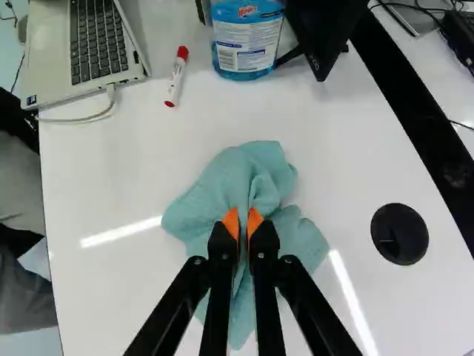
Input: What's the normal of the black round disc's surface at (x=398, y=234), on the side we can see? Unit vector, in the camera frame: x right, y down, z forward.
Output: x=-0.04, y=-0.28, z=-0.96
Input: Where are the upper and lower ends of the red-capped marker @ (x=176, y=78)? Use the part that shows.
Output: (x=184, y=46) and (x=169, y=106)
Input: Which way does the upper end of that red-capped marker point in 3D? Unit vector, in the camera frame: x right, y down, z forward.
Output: x=0.12, y=-0.96, z=0.25
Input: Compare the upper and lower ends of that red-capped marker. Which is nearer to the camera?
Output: Lower.
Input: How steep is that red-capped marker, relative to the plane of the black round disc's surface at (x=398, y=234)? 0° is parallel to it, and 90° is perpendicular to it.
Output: 1 degree.
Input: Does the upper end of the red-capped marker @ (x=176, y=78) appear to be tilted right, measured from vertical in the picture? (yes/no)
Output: Yes.
